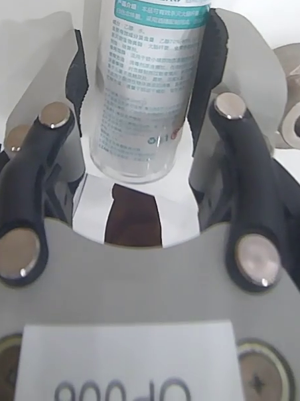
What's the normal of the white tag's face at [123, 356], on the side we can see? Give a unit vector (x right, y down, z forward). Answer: x=0.02, y=-0.53, z=-0.85
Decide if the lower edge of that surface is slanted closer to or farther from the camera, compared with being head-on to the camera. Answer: Closer to the camera.
